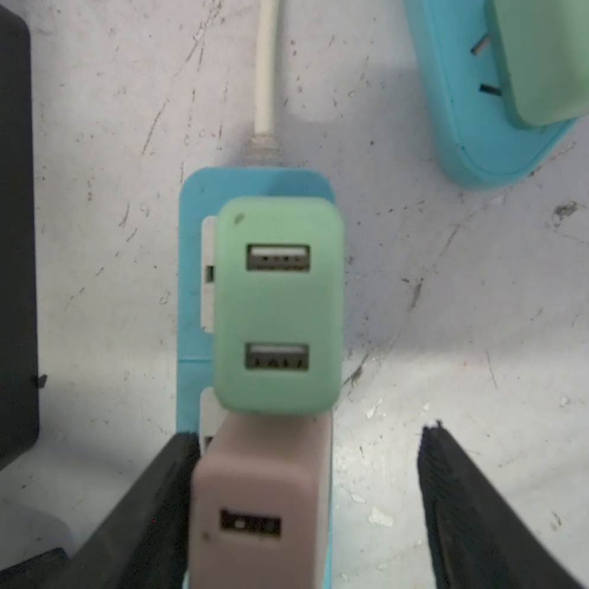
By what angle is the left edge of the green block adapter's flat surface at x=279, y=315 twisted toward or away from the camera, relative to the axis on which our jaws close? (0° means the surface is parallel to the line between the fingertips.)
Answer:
away by 3°
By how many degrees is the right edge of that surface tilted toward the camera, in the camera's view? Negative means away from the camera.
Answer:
6
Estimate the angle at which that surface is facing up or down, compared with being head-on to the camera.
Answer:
down by 13°
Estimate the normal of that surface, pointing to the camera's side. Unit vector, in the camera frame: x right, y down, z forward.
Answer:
x=-0.06, y=0.17, z=-0.98
